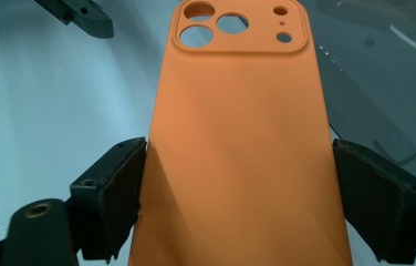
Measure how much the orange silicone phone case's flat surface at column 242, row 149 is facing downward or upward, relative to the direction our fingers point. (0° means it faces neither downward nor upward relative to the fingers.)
upward by 42°

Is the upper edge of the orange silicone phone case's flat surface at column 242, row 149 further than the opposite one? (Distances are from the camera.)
yep

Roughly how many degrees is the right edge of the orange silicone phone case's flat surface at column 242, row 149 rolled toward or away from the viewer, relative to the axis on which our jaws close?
toward the viewer by 3°

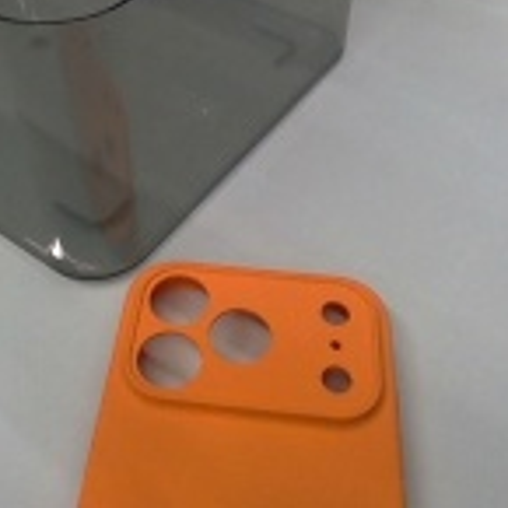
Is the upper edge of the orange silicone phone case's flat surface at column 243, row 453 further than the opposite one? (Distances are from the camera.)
yep

